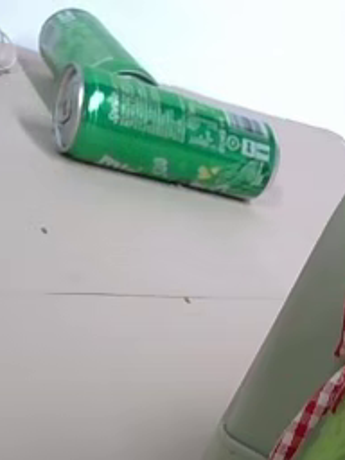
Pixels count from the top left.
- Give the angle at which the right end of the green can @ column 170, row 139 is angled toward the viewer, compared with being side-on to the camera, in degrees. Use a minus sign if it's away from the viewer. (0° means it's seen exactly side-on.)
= -26
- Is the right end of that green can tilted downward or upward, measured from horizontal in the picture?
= down
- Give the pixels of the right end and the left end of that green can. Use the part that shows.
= column 277, row 167 and column 54, row 108
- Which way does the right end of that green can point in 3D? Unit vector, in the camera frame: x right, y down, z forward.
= (0.89, 0.13, 0.45)
